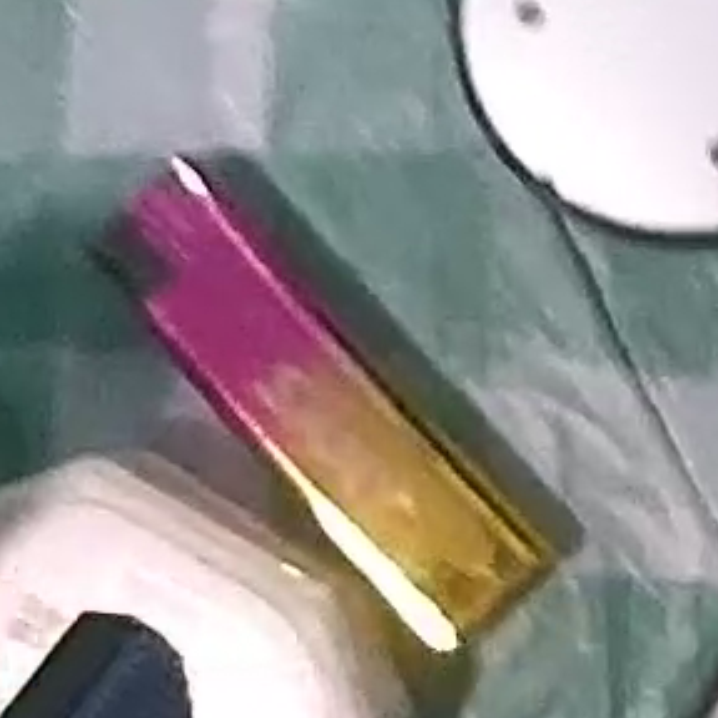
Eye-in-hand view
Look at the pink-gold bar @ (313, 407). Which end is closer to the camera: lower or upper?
lower
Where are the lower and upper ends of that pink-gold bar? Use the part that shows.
(499, 616) and (136, 192)
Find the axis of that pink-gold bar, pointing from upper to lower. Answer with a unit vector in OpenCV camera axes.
x=0.64, y=0.74, z=-0.21
